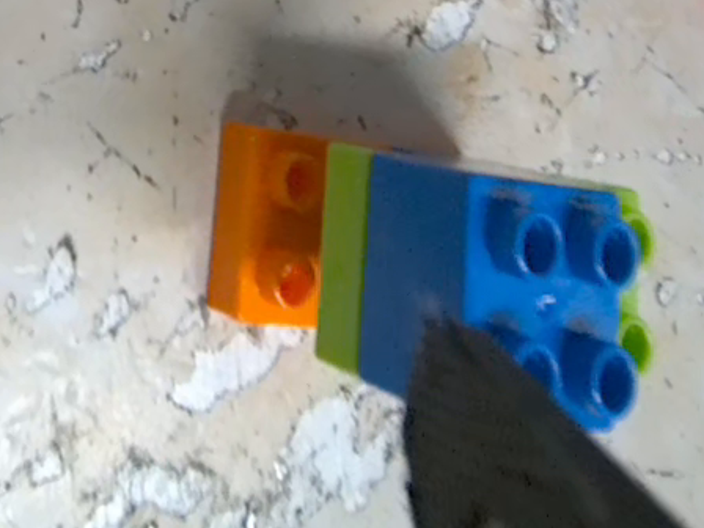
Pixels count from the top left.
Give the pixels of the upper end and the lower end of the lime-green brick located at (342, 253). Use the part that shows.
(349, 144) and (335, 369)
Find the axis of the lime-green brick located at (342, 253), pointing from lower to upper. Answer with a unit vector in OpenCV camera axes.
[0.12, -0.99, -0.10]
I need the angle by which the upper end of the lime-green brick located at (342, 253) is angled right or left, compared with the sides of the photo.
3° right
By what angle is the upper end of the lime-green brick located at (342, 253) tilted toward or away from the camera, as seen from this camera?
5° toward the camera
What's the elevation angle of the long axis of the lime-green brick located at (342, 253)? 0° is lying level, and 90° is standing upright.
1°
